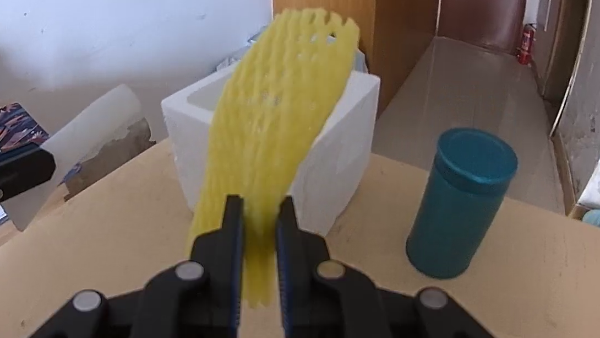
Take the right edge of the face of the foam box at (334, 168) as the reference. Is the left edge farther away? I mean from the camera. Nope
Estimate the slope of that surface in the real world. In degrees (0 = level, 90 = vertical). 89°
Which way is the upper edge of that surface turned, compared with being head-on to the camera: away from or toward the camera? Toward the camera
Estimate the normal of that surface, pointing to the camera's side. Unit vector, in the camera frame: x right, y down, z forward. x=0.84, y=0.36, z=-0.40
